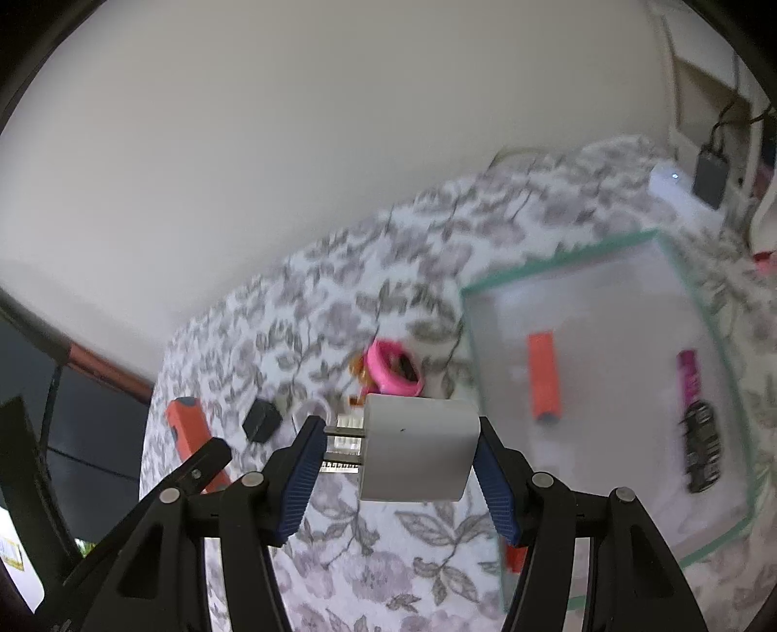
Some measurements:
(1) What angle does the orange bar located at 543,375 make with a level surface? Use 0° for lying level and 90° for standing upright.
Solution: 0 degrees
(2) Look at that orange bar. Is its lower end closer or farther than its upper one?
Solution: closer
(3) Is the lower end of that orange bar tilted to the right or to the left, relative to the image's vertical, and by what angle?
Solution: 5 degrees right
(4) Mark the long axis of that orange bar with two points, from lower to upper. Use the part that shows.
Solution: 546,419 and 538,332
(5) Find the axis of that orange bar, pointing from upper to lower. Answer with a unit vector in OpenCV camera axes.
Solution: x=-0.10, y=0.86, z=-0.50
